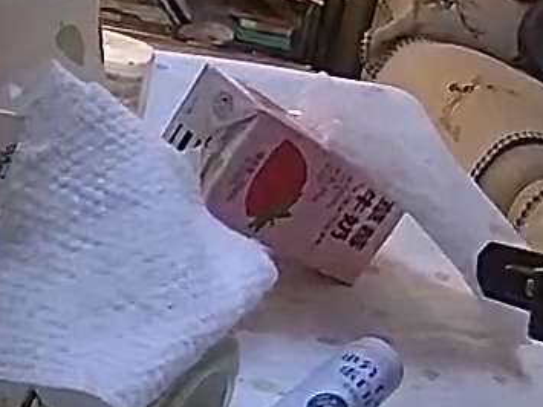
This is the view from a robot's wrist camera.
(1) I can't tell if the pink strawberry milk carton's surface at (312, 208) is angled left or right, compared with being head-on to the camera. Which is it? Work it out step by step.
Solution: Normal (right, down, forward): (0.60, 0.54, -0.59)
Result: Right
